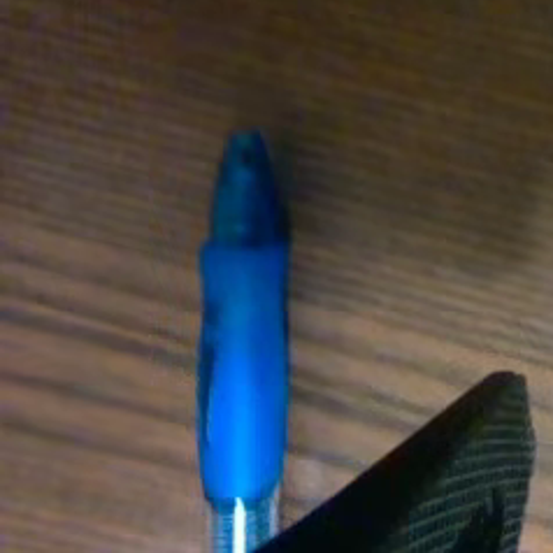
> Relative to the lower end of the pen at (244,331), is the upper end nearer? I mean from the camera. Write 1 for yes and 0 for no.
1
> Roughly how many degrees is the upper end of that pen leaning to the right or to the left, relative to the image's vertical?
right by 1°
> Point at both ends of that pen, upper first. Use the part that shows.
(246,131) and (242,552)
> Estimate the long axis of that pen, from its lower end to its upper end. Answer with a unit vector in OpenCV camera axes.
[-0.03, -0.95, -0.31]
